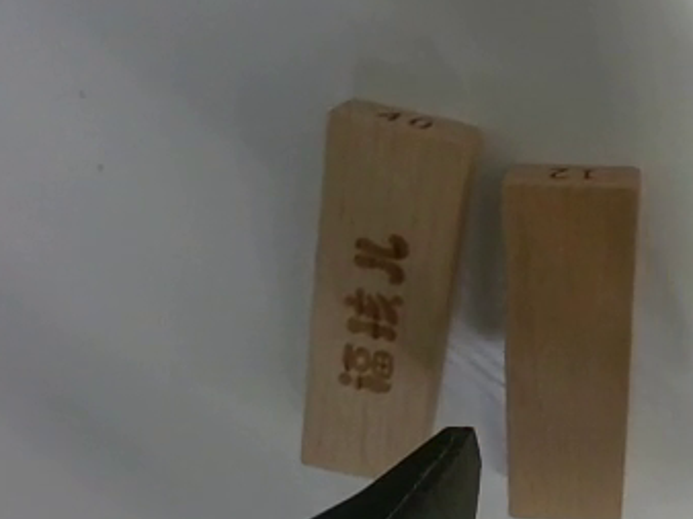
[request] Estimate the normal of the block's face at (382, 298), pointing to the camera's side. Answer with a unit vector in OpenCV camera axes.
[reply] x=-0.32, y=0.34, z=-0.88
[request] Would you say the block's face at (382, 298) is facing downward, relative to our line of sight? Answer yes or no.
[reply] Yes
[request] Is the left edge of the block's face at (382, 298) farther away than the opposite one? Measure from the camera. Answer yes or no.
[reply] Yes
